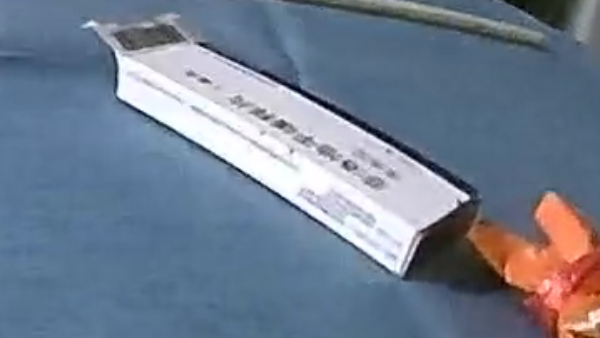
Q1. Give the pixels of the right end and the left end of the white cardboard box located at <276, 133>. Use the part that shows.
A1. <455, 249> and <89, 32>

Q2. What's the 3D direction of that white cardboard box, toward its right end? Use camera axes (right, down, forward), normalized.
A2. [0.80, 0.47, -0.37]

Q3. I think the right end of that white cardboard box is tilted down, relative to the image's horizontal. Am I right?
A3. yes

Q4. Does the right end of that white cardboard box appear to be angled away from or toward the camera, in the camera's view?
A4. toward

